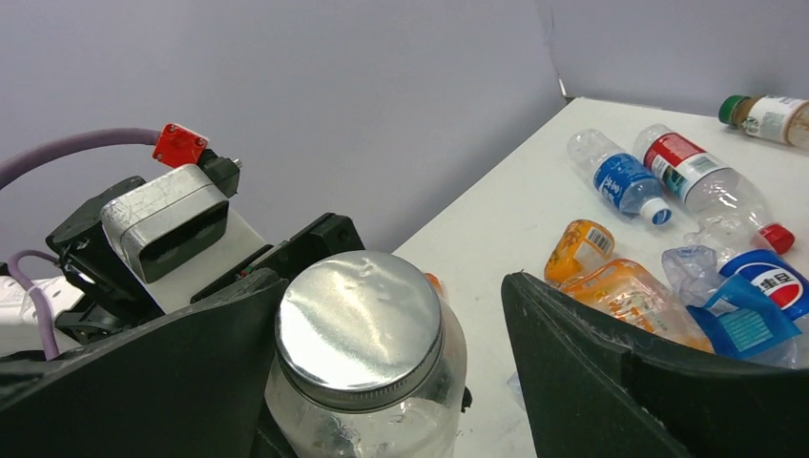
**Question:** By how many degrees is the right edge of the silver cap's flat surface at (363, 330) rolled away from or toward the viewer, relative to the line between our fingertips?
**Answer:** toward by 4°

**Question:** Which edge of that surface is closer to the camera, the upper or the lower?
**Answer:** lower

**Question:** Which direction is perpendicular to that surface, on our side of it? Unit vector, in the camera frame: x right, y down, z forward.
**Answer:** (-0.06, -0.66, -0.75)

